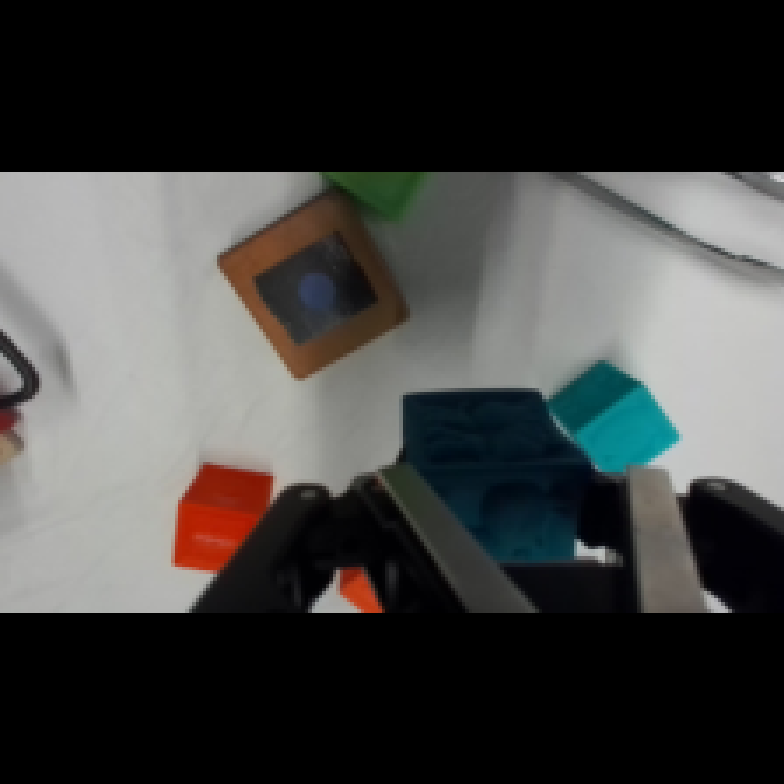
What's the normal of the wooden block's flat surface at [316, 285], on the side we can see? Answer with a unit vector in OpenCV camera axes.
(0.04, 0.35, -0.94)

